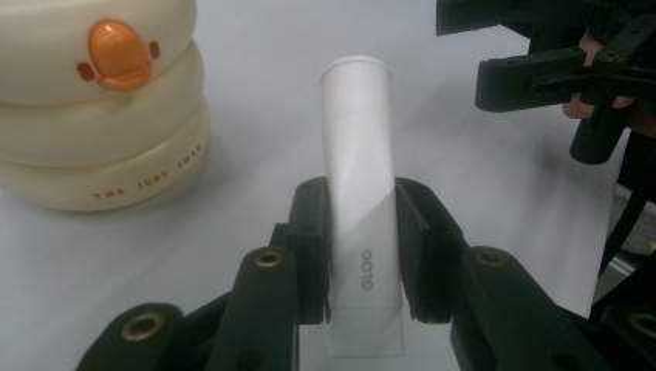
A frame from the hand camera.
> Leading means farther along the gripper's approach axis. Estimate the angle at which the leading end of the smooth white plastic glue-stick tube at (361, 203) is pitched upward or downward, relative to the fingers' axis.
64° upward
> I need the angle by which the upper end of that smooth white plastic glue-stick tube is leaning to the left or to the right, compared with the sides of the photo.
2° to the left
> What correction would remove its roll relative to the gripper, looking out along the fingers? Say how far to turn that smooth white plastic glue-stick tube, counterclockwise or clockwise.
turn it 2° clockwise
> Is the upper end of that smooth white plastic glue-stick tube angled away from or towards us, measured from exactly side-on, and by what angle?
6° away from us
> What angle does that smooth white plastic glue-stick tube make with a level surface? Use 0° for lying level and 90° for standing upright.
28°
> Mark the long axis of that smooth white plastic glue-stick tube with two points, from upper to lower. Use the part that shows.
(354, 57) and (367, 356)
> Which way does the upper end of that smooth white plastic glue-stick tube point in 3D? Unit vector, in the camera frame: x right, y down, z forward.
x=-0.03, y=-0.99, z=0.15
